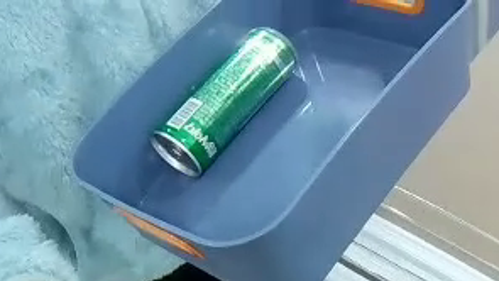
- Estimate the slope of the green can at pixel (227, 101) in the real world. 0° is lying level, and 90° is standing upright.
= 1 degree.
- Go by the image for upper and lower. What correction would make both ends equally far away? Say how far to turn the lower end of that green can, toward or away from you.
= Turn it away from me by 25 degrees.
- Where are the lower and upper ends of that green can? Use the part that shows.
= (170, 165) and (287, 39)
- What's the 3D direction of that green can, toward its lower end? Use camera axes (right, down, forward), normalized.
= x=-0.59, y=0.71, z=-0.38
